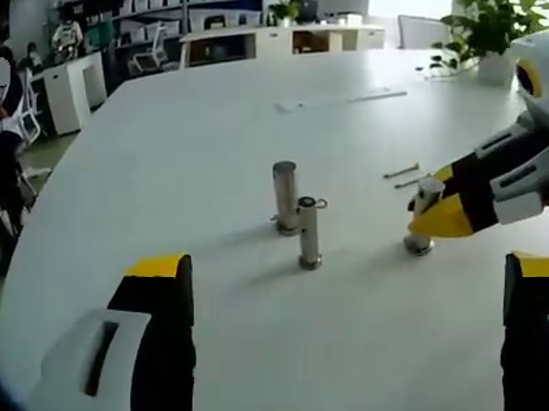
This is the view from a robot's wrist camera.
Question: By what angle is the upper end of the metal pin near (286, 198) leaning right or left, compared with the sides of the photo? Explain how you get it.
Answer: Ends: upper (283, 161); lower (289, 234)
Result: Left by 5°

